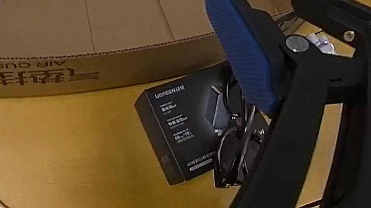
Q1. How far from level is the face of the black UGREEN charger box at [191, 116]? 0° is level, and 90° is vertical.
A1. 0°.

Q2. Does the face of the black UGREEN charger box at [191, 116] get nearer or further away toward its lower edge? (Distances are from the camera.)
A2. Nearer.

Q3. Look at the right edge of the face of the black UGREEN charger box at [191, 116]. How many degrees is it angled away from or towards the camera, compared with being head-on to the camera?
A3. 20° away from the camera.

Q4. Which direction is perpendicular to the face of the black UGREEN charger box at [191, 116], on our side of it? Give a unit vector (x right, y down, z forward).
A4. [0.31, -0.31, -0.90]

